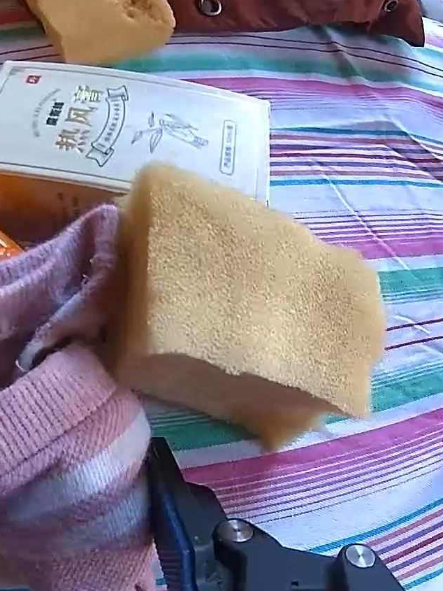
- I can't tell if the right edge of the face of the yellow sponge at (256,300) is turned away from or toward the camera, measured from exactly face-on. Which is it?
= away from the camera
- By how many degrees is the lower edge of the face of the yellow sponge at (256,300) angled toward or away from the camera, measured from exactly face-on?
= 8 degrees toward the camera
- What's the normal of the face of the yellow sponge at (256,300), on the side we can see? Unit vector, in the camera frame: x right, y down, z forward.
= [0.42, -0.14, -0.89]
